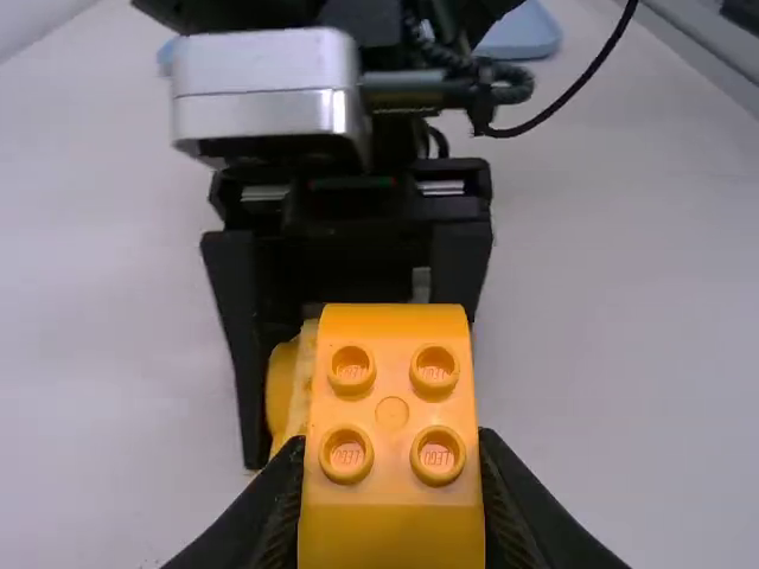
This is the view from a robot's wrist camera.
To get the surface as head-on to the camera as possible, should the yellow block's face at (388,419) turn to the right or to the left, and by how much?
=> 0 degrees
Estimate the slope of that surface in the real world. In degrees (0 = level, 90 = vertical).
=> 11 degrees
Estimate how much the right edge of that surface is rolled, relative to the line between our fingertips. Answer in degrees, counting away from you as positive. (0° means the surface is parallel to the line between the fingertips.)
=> 1
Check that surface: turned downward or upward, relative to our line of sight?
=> up
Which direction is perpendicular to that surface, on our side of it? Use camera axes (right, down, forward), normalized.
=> (-0.01, -0.56, -0.83)
